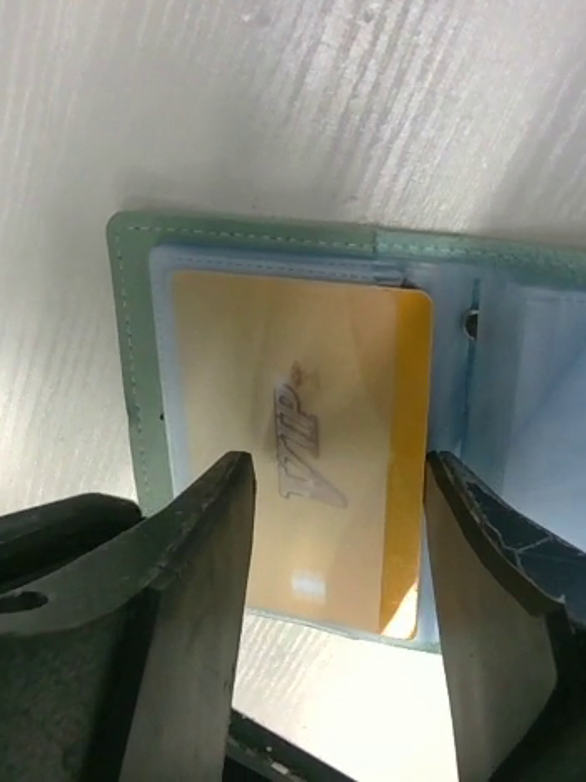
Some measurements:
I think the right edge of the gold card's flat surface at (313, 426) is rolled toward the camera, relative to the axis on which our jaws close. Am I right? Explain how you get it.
Normal (right, down, forward): (-0.40, 0.39, -0.83)
Line between the fingertips: (1.00, 0.00, -0.07)
Result: yes
